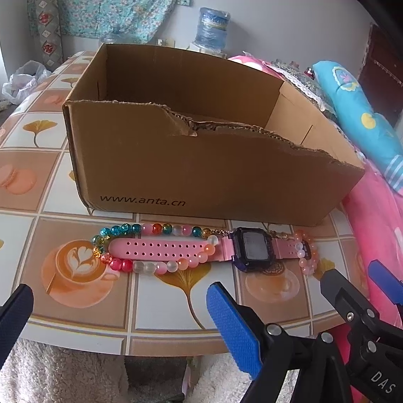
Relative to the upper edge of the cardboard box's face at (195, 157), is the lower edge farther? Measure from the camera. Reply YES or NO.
YES
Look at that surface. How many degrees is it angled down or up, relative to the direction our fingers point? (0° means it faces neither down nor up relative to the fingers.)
45 degrees down
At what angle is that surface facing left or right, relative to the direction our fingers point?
5 degrees left
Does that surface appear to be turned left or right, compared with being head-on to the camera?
right
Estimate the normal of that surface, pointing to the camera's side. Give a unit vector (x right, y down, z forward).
[0.14, 0.80, -0.58]
